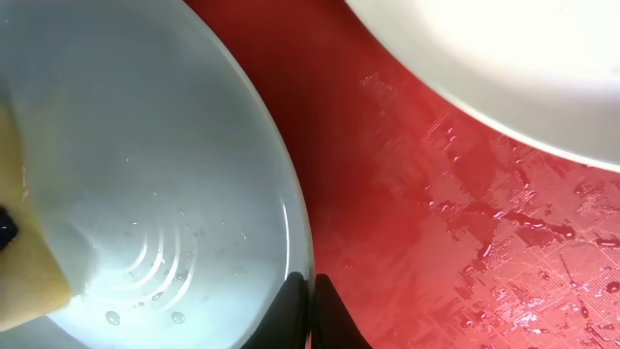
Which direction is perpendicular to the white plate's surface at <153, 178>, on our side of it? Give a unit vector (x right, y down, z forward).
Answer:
[-0.22, 0.25, -0.94]
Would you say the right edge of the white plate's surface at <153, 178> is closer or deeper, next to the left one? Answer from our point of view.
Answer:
closer
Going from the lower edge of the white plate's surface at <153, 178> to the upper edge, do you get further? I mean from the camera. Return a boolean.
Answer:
false
